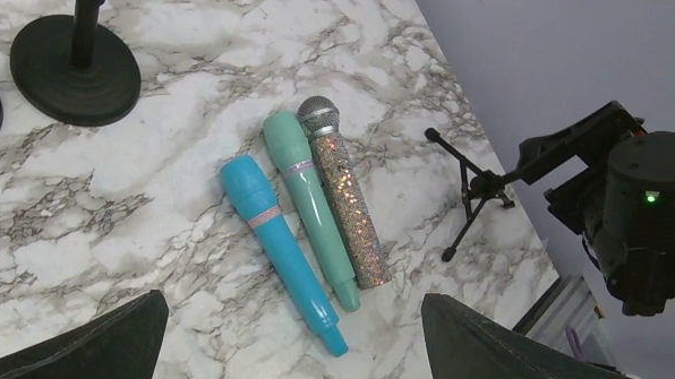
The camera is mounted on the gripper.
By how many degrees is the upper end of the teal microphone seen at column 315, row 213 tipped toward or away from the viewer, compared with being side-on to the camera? away from the viewer by 1 degree
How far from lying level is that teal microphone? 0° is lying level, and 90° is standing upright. 4 degrees
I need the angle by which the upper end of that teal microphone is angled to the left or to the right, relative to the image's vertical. to the left by 22 degrees
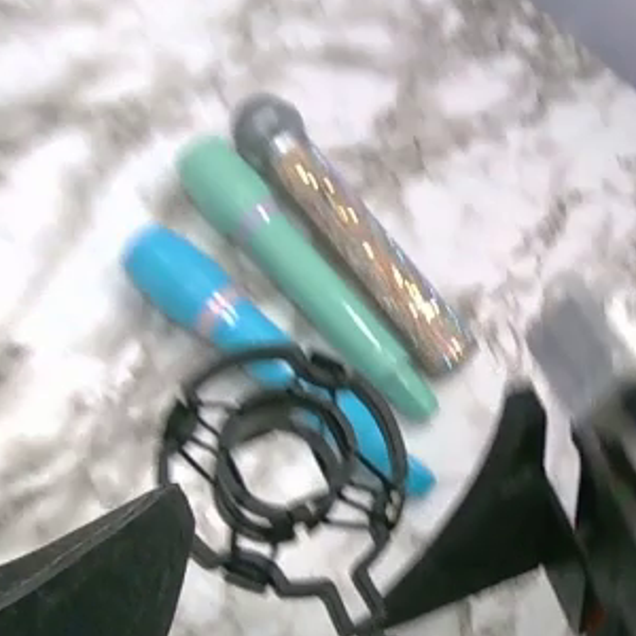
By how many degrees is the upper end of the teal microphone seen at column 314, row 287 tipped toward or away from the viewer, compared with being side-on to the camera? away from the viewer by 14 degrees
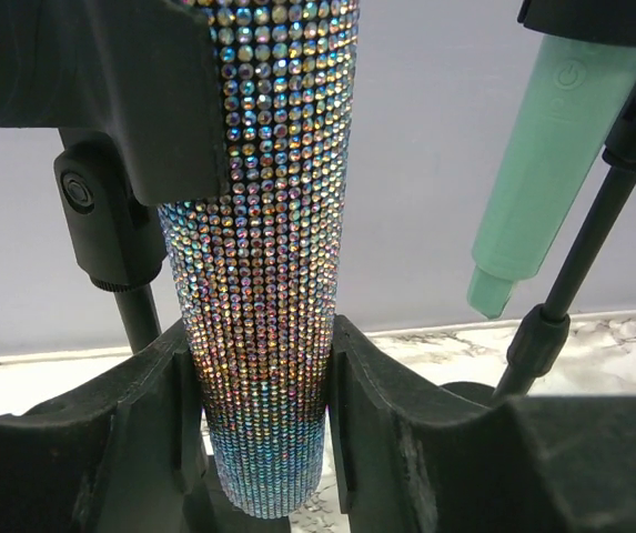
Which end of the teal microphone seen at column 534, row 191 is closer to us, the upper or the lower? the upper end
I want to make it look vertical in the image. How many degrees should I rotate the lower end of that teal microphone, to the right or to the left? turn it to the right by 25 degrees
